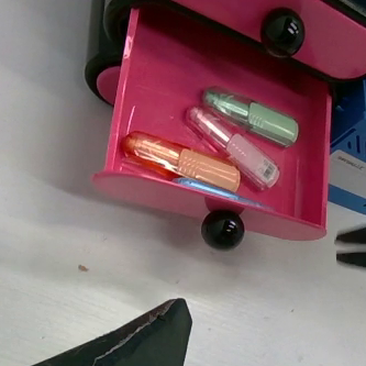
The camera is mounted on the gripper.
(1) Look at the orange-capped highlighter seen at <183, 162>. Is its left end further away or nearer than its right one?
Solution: nearer
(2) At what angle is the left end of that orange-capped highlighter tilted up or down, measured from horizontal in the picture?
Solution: up by 17 degrees
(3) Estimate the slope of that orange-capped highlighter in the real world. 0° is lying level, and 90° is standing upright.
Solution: 2 degrees
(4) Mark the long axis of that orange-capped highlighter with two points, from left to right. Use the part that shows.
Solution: <121, 143> and <240, 180>
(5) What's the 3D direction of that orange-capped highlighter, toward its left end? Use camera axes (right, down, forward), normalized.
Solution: [-0.93, -0.25, -0.26]
